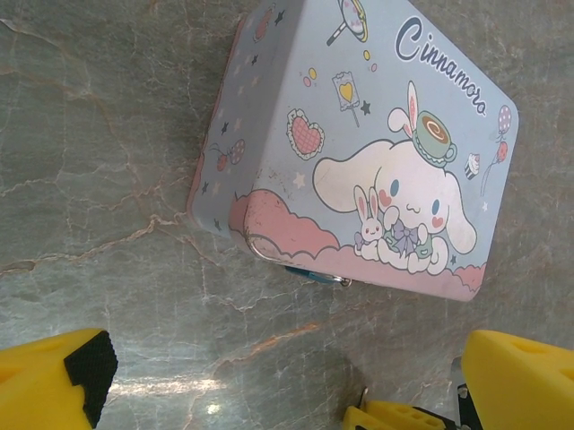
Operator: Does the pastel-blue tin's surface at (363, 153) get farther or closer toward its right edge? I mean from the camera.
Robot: farther
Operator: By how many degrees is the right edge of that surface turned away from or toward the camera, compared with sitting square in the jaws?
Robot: away by 34°
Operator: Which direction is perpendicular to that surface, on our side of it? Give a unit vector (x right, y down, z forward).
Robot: x=0.55, y=0.10, z=-0.83
